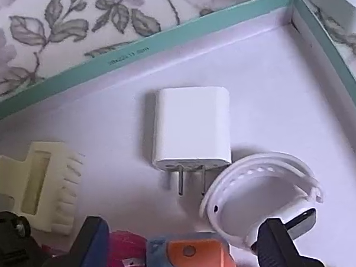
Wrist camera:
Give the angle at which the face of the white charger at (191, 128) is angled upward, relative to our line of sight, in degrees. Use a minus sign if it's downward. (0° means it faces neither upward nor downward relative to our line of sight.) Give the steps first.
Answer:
Normal (right, down, forward): [-0.15, -0.34, -0.93]
Result: 20
